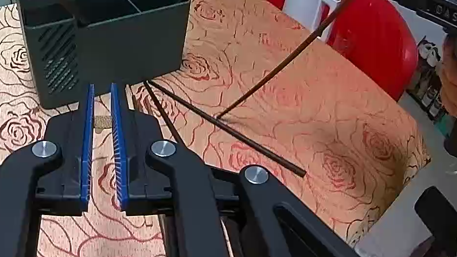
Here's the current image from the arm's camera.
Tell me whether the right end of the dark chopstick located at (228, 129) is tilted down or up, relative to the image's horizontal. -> down
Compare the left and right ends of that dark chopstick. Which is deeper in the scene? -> the left end
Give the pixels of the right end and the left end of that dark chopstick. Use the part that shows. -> (305, 175) and (149, 81)
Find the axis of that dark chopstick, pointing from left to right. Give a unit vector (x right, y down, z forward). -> [0.84, 0.52, -0.14]
